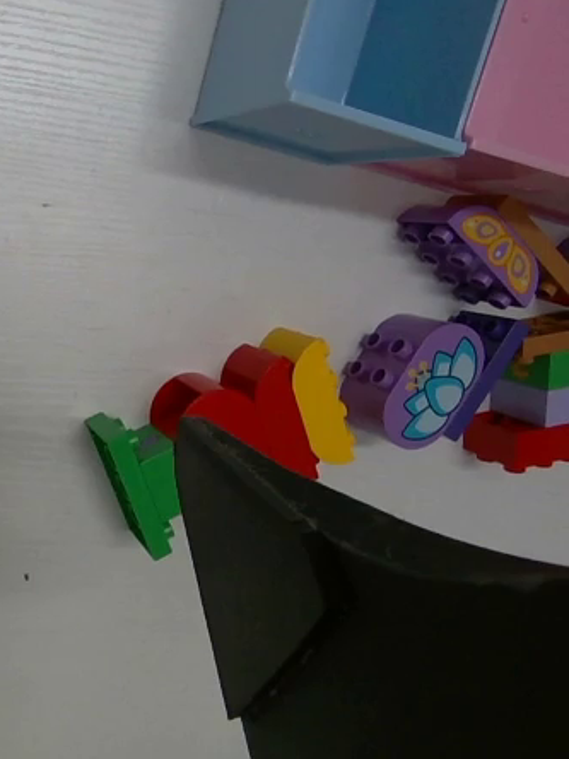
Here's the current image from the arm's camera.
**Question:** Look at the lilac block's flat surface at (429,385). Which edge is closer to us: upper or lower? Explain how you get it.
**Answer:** Normal (right, down, forward): x=0.53, y=0.22, z=-0.82
Result: Upper.

